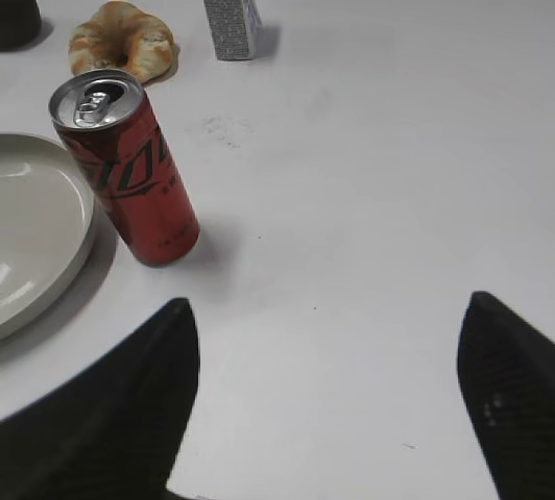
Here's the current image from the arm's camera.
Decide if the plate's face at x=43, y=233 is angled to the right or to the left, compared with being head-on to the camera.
To the left
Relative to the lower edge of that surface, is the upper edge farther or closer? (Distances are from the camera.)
Farther
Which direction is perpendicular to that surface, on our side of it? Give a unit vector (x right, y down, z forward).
[-0.19, -0.49, -0.85]
